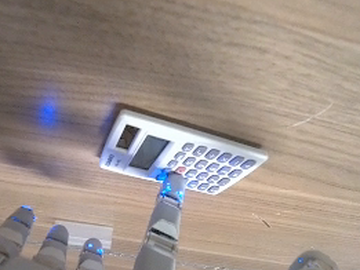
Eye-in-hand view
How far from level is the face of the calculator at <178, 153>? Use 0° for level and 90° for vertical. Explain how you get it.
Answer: Normal (right, down, forward): [0.00, 0.78, -0.63]
Up: [-0.02, 0.83, -0.55]
Result: 6 deg
